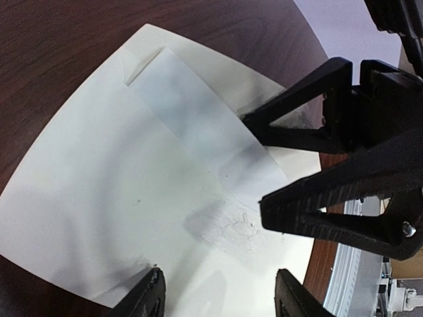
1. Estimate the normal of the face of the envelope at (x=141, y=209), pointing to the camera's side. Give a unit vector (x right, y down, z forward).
x=0.64, y=-0.19, z=-0.74
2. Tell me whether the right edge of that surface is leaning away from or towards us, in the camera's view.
Away from us.
